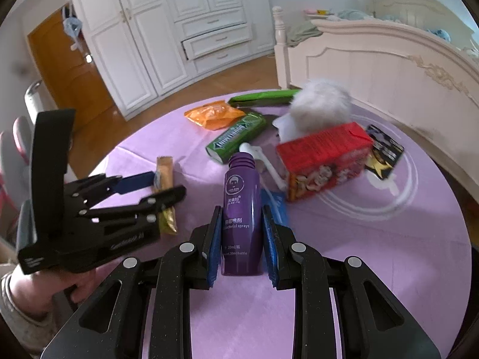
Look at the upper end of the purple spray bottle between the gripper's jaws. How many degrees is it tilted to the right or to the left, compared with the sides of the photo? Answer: 1 degree left
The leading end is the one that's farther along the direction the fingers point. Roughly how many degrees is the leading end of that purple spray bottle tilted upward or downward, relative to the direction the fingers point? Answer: 44 degrees up
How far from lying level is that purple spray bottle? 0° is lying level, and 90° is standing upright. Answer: 9 degrees
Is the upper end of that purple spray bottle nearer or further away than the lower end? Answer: Further away
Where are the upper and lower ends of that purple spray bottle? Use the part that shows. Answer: 241,152 and 242,275
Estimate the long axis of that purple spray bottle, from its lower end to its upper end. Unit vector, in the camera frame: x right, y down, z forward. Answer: (0.00, -0.89, 0.46)
